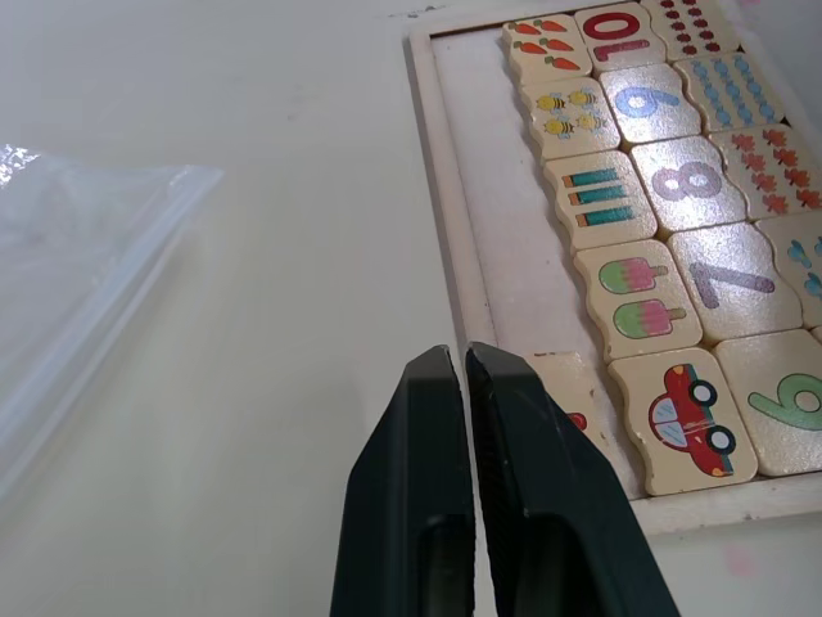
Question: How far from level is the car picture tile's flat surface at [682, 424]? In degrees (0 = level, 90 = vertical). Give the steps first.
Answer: Normal (right, down, forward): [-0.09, -0.43, -0.90]
Up: [-0.12, -0.44, -0.89]
Result: 2 degrees.

